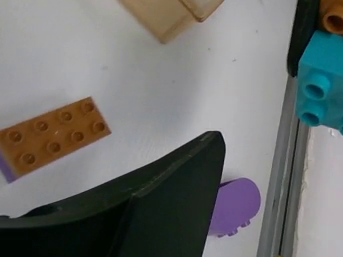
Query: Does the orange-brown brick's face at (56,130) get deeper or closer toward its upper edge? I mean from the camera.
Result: deeper
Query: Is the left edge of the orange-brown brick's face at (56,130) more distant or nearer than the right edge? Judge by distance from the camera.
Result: nearer
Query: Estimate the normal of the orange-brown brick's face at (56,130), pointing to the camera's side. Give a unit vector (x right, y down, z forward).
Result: x=0.45, y=-0.27, z=-0.85
